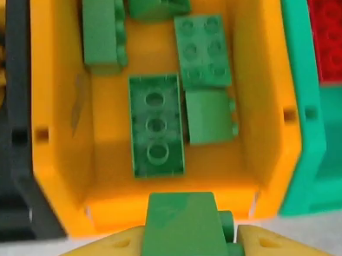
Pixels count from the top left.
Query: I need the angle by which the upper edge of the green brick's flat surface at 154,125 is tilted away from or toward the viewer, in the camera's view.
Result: 4 degrees away
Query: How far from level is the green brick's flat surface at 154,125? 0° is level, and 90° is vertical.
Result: 4 degrees
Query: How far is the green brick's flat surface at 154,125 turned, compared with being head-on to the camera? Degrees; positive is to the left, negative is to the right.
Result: 5
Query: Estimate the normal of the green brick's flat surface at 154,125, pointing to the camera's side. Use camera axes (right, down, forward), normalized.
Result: (-0.04, -0.06, -1.00)
